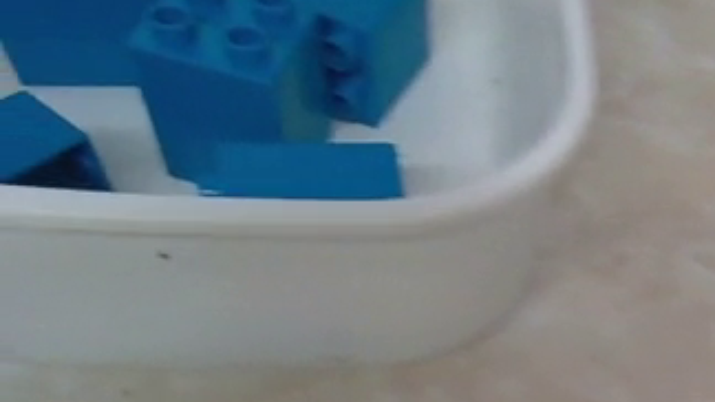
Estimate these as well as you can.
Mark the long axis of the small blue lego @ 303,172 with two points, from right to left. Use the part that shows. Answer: 400,175 and 198,169
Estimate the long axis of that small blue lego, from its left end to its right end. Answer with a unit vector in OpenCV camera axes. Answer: (1.00, -0.03, -0.02)
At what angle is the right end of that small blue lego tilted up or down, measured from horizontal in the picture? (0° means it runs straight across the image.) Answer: Down by 2 deg
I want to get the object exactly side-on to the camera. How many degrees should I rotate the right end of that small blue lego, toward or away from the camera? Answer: Turn it away from the camera by 4 deg
